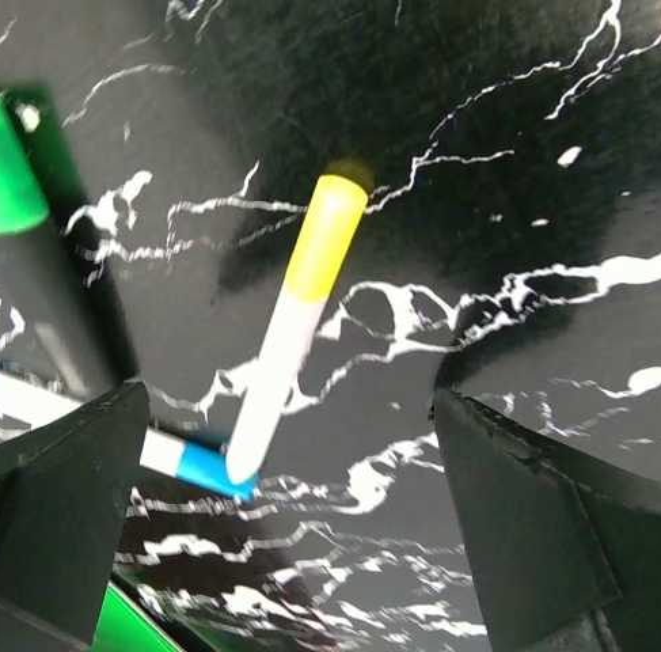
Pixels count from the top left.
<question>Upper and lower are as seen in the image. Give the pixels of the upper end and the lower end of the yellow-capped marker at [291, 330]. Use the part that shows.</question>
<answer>[346, 178] and [236, 482]</answer>
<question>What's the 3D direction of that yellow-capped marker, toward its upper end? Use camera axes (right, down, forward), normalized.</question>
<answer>(0.30, -0.69, -0.67)</answer>
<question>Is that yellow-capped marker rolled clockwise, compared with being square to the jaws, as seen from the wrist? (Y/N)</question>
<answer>Y</answer>
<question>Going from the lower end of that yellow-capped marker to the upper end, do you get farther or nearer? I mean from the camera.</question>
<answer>nearer</answer>
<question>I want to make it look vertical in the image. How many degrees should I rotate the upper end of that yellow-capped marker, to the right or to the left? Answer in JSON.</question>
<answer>{"turn": "left", "degrees": 20}</answer>
